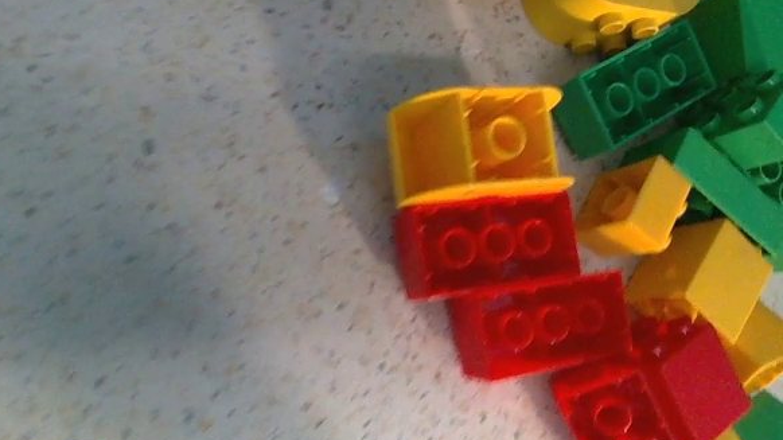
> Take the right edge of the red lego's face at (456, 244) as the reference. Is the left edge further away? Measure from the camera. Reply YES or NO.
NO
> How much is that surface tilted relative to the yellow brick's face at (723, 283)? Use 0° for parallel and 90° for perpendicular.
1°
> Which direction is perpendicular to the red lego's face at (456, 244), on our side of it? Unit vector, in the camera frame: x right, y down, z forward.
(0.37, -0.17, -0.91)
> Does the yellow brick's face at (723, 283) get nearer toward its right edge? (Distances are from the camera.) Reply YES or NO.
NO
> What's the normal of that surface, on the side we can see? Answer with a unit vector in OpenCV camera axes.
(0.35, -0.17, -0.92)
